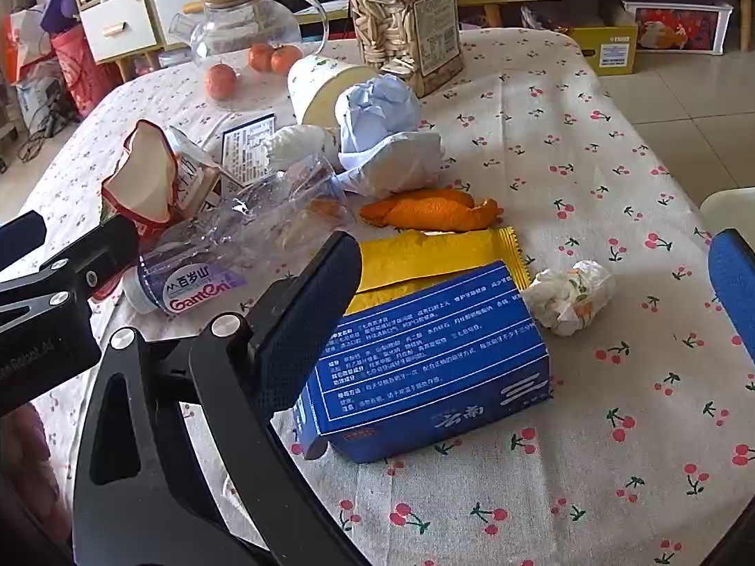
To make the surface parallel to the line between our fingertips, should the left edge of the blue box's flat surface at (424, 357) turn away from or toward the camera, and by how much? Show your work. Normal (right, down, forward): x=-0.26, y=-0.55, z=-0.79
Line between the fingertips: x=0.93, y=0.07, z=-0.35
Result: 0°.
